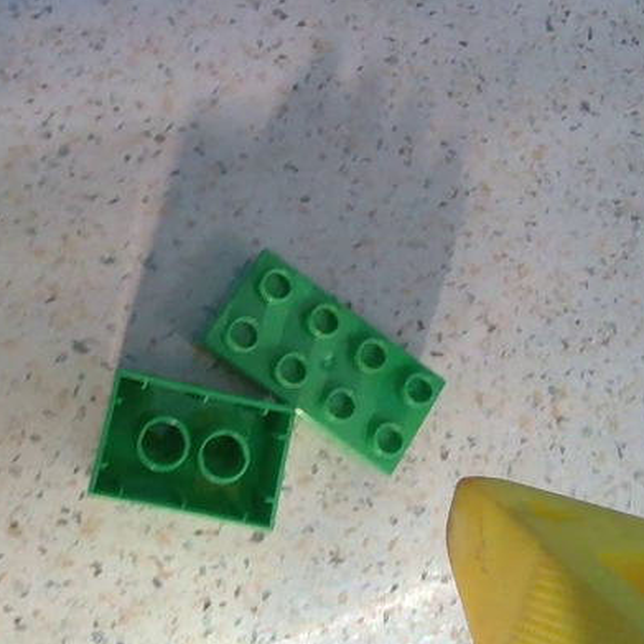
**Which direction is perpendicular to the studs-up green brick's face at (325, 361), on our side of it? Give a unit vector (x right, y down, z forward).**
[0.34, -0.08, -0.94]

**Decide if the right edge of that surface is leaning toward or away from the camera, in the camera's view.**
away from the camera

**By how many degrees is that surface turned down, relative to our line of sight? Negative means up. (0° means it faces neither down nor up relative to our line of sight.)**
-2

